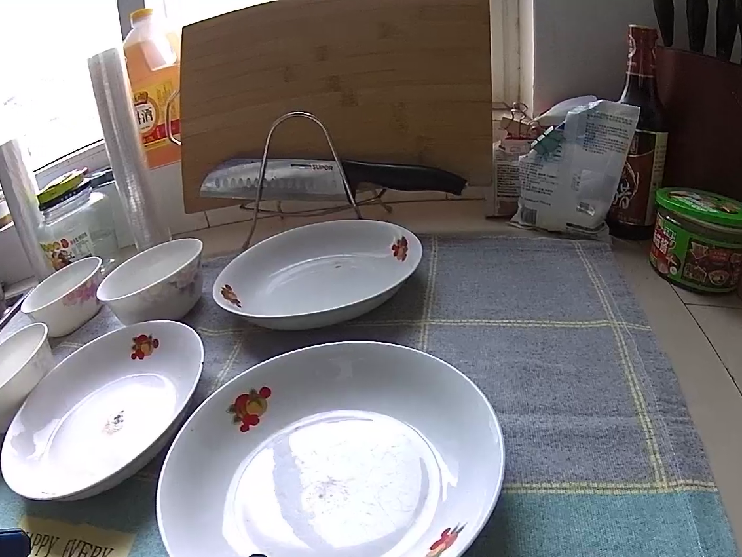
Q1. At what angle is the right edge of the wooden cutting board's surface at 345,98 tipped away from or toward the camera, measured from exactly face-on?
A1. 13° toward

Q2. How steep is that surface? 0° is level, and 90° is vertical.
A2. 71°

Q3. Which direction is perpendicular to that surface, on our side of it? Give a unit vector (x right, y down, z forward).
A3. (-0.16, 0.16, -0.97)

